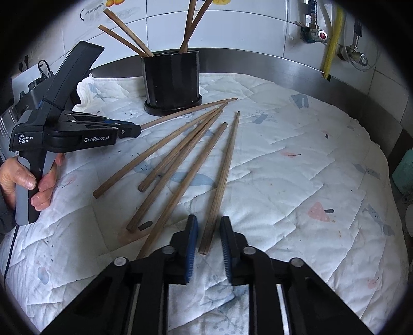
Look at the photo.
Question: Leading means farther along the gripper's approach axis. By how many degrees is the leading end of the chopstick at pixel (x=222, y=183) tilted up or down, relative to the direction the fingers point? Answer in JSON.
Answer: {"direction": "up", "degrees": 33}

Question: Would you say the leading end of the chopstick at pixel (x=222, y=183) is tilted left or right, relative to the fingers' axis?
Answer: right

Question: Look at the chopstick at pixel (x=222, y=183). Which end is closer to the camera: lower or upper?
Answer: the lower end

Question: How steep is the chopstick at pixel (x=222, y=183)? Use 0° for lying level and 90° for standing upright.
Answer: 1°

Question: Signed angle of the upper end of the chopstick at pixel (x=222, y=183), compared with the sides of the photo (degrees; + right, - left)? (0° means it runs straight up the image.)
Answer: 14

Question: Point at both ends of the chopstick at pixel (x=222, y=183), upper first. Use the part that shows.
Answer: (x=238, y=111) and (x=202, y=254)

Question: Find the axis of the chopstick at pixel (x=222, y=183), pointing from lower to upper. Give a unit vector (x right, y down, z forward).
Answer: x=0.25, y=-0.67, z=0.70

